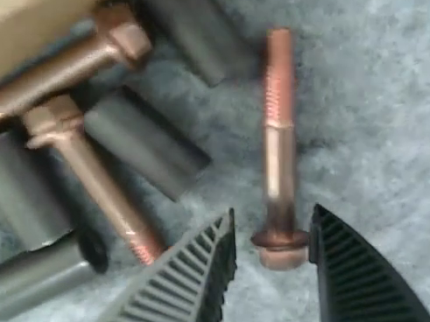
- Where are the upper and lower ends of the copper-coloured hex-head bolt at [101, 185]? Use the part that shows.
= [40, 104] and [156, 259]
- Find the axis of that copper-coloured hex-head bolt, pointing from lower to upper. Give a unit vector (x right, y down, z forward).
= x=-0.54, y=-0.83, z=-0.08
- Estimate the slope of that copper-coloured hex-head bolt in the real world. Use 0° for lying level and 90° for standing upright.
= 1 degree
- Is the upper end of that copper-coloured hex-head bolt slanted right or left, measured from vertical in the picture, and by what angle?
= left by 37 degrees
